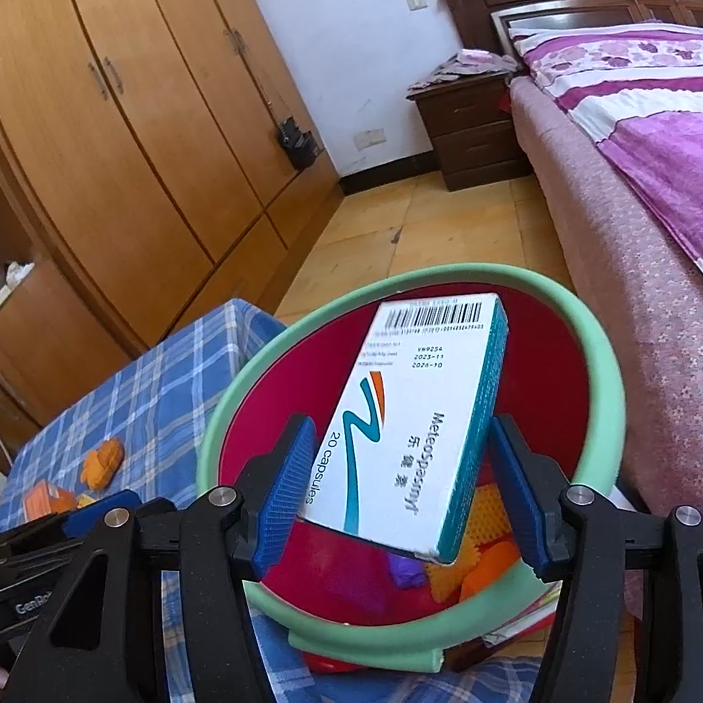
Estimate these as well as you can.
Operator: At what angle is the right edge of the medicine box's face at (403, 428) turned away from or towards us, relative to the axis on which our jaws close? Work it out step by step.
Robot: Normal (right, down, forward): (-0.50, -0.53, -0.68)
Line between the fingertips: (0.99, 0.01, -0.13)
Result: 24° towards.
